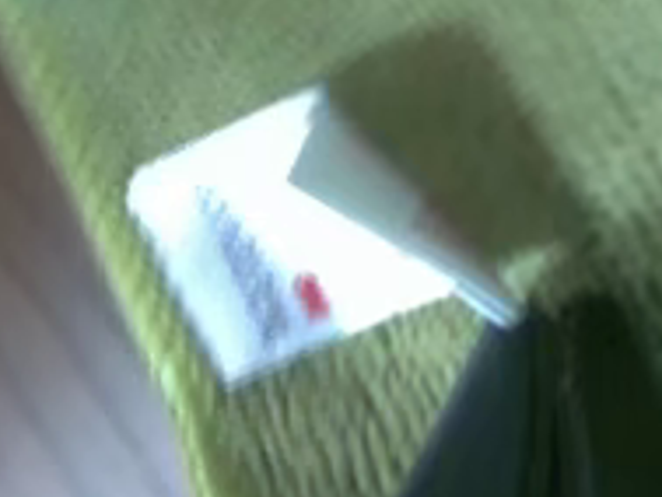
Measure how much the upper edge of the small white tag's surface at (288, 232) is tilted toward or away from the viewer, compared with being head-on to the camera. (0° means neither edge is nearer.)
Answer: 20° toward the viewer
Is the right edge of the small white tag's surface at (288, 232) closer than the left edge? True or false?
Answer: true
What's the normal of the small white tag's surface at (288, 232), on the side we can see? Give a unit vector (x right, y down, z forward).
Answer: x=-0.48, y=0.30, z=-0.82
